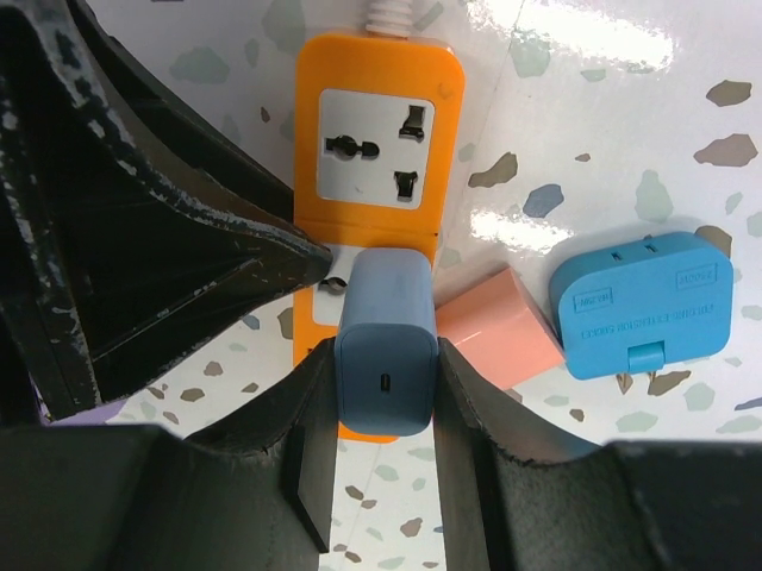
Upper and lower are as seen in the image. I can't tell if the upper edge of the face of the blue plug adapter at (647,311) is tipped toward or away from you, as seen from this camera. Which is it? toward
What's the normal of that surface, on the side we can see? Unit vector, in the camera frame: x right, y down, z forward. (-0.07, 0.49, -0.87)
